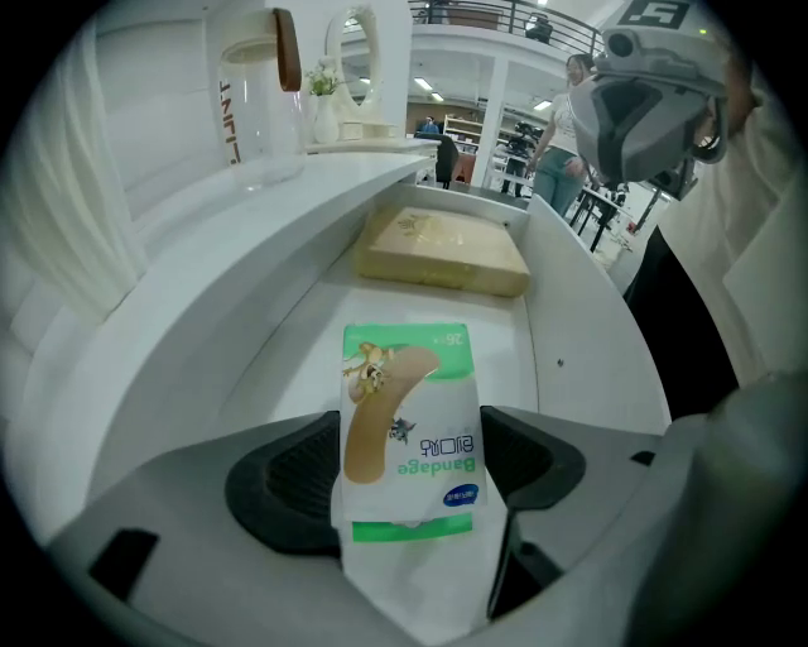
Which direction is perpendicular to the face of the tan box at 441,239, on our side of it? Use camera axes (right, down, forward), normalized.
(0.08, -0.58, -0.81)
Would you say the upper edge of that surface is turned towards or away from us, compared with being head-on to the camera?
Away.
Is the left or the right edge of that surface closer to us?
Left.
